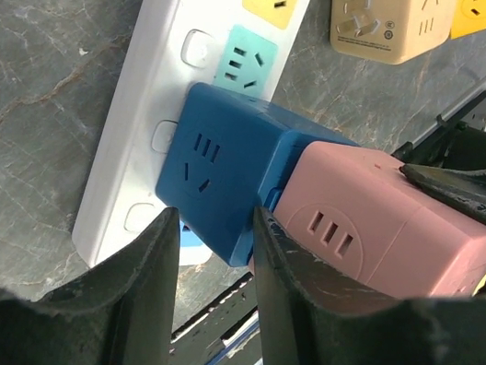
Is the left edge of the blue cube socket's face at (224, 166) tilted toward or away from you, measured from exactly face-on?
away
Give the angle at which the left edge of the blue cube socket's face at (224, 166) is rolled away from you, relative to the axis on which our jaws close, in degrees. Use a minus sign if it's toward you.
44
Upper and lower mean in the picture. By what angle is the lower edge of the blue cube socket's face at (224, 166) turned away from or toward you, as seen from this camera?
8° toward
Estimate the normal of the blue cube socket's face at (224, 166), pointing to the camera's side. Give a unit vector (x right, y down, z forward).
x=-0.66, y=-0.07, z=-0.75
